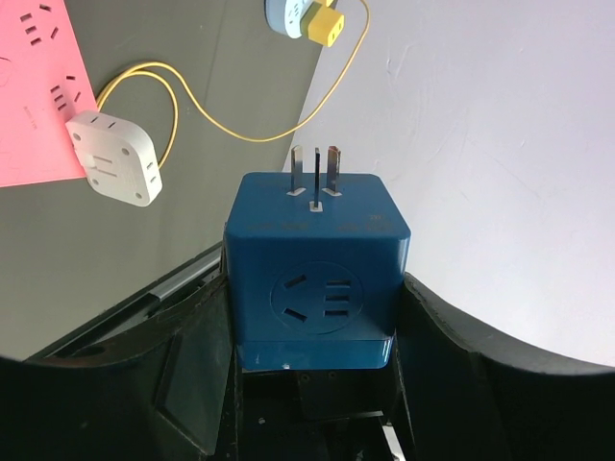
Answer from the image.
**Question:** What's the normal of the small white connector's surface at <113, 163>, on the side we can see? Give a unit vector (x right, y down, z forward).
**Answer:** x=-0.30, y=0.69, z=-0.66

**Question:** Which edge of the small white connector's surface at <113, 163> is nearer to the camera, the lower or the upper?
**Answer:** Upper.

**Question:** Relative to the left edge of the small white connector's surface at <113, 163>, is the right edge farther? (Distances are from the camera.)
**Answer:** No.

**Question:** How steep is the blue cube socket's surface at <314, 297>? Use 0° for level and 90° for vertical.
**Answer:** 66 deg.

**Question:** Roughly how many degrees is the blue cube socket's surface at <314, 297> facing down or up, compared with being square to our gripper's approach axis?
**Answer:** 22 deg up.

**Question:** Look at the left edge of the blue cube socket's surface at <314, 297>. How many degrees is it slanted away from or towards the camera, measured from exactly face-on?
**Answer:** 3 deg towards.

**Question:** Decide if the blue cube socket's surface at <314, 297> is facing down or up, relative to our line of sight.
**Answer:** Down.

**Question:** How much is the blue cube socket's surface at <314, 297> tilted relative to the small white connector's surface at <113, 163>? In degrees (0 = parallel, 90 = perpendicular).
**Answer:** 26 deg.

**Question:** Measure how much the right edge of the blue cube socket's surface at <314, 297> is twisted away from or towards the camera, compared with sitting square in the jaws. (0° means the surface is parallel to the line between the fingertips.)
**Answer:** 3 deg away.

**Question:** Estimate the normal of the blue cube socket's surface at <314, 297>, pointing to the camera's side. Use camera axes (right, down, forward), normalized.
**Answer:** x=0.02, y=0.46, z=-0.89

